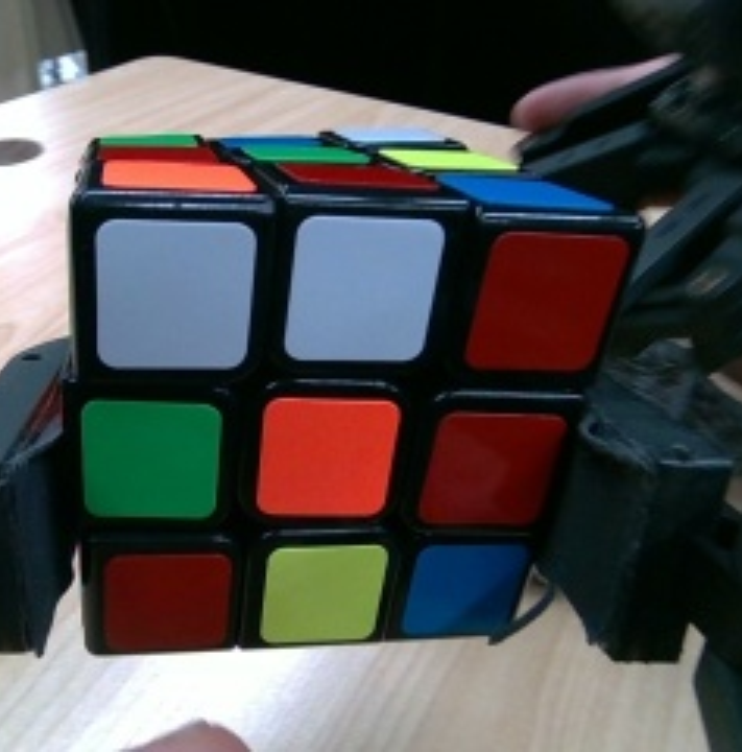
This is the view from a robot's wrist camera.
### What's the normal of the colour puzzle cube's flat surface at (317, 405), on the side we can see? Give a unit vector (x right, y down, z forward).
(0.28, 0.35, -0.90)

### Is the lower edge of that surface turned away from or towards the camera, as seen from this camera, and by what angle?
23° away

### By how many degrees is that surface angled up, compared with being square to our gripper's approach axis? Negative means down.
-3

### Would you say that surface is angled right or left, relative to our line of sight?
Right

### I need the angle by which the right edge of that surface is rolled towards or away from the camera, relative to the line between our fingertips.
5° away

